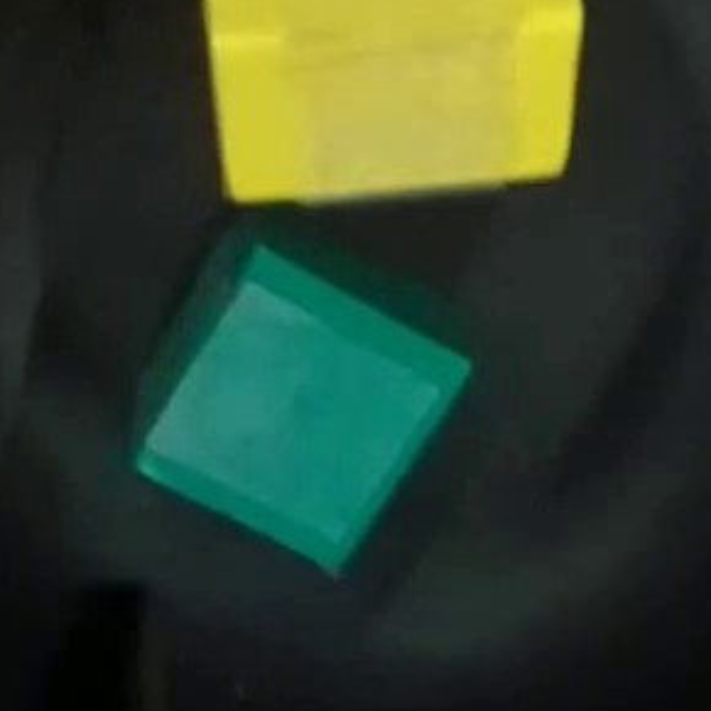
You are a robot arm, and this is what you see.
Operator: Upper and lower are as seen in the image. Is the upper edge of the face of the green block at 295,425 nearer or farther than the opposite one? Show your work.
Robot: Normal (right, down, forward): (0.03, 0.35, -0.93)
Result: nearer
